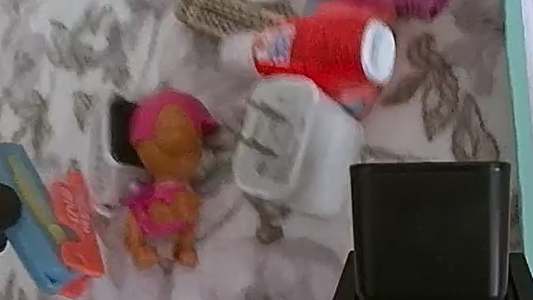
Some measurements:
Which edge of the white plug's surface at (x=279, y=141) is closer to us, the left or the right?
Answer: right
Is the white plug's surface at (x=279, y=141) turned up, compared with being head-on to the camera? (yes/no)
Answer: yes
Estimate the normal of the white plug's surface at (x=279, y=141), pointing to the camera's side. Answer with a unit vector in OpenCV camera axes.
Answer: x=-0.54, y=-0.26, z=-0.80
